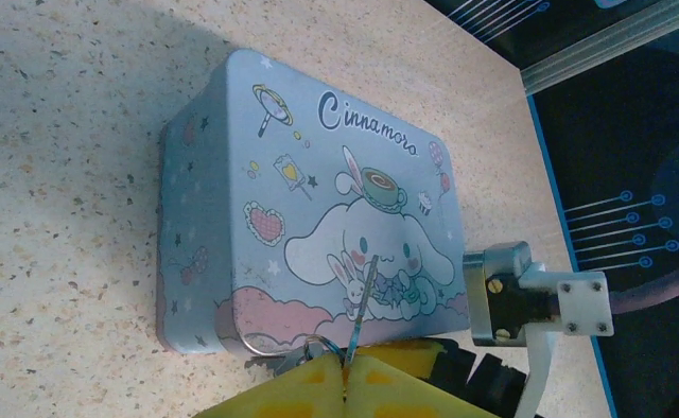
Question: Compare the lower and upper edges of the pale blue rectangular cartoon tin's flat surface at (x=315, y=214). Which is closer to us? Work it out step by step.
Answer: Normal (right, down, forward): x=0.70, y=-0.25, z=-0.67
Result: lower

